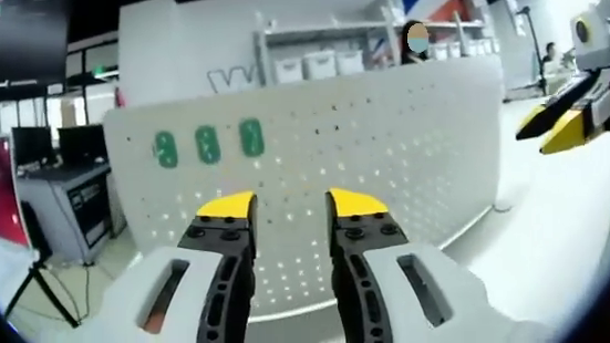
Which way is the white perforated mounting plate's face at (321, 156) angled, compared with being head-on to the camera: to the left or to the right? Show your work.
Normal (right, down, forward): x=0.27, y=0.26, z=-0.93
Result: right
